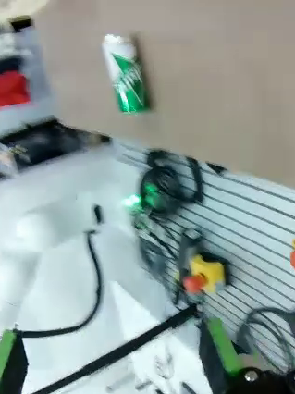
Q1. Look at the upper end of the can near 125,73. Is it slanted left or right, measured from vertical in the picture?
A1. left

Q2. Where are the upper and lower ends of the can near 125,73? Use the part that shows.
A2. 115,33 and 135,113

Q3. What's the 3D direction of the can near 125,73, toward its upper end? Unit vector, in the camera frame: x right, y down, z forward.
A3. (-0.20, -0.91, -0.37)

